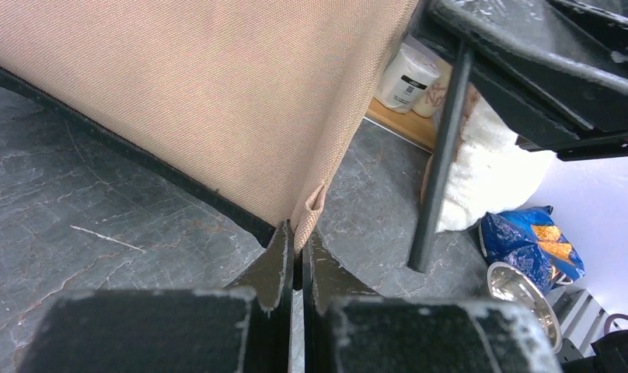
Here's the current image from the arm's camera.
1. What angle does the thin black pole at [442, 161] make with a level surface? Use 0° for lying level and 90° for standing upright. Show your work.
Ends: lower [417, 271]; upper [468, 41]
Axis, upper to lower (right, down, forward): (-0.26, 0.96, -0.14)
Up: (0.47, -0.59, -0.66)
Result: 36°
